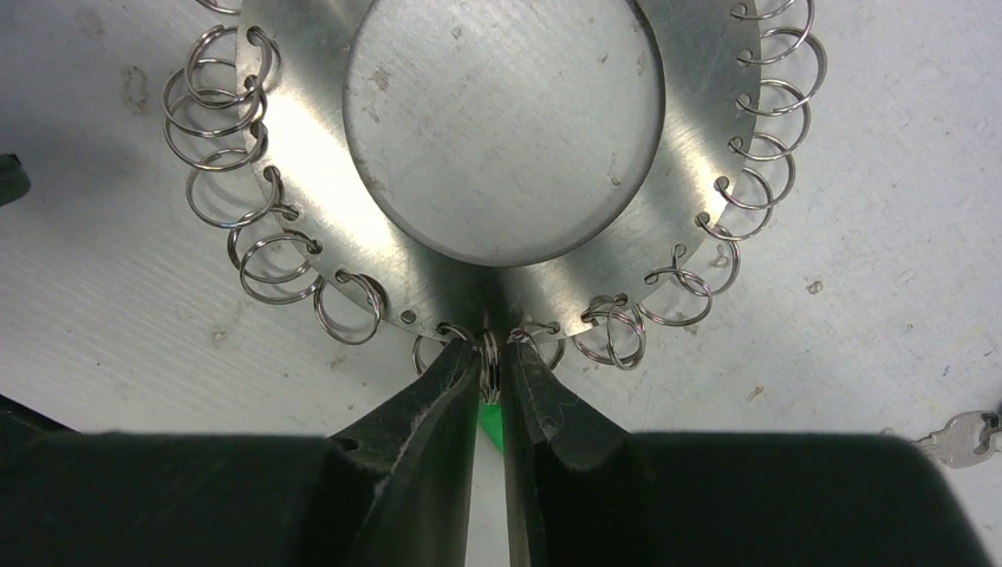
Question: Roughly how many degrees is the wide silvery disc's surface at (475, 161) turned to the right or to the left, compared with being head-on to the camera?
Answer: right by 4 degrees

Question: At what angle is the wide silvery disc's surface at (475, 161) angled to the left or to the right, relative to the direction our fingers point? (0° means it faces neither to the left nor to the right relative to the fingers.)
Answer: right by 7 degrees

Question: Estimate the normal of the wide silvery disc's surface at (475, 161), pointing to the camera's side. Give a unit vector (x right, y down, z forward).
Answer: (0.11, 0.35, -0.93)

